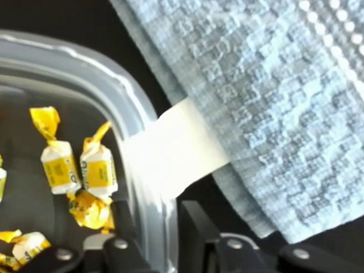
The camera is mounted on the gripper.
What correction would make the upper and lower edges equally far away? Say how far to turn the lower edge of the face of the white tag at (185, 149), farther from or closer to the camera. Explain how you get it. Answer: Normal (right, down, forward): (0.04, 0.09, -0.99)
Result: turn it 7 deg closer to the camera
